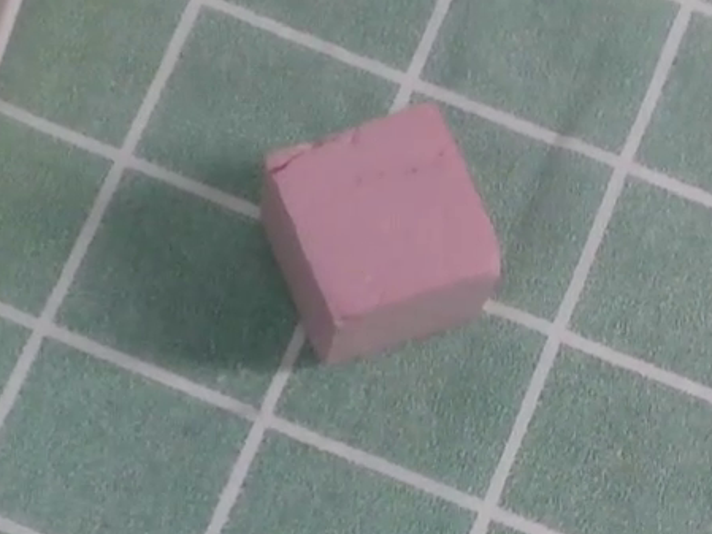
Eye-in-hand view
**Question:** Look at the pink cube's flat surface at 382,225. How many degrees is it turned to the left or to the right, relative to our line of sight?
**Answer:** 7 deg right

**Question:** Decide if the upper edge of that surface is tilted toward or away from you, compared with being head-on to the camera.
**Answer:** away

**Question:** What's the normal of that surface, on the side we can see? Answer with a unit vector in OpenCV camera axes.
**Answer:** x=0.09, y=-0.32, z=-0.94

